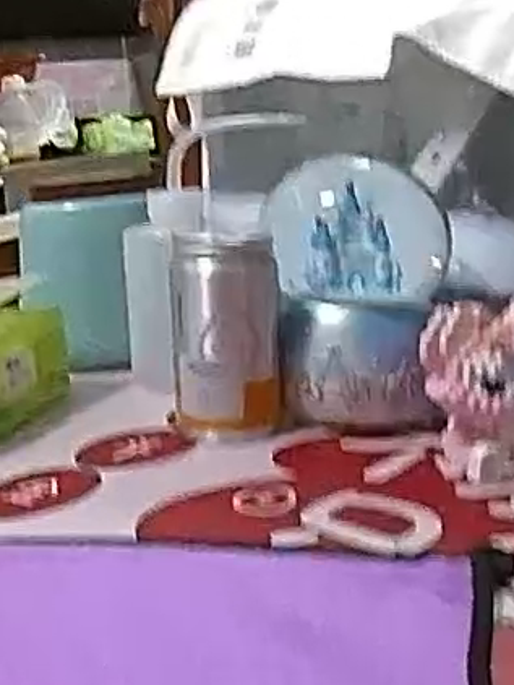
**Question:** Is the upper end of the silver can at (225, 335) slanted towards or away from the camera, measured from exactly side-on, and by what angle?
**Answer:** Towards by 6°

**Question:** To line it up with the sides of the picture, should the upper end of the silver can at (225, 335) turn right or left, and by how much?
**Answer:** Turn it left by 1°

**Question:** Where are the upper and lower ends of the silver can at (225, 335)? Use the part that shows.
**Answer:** (227, 232) and (224, 439)

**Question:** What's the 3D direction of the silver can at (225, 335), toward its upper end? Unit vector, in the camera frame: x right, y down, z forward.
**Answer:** x=0.02, y=-0.99, z=-0.12

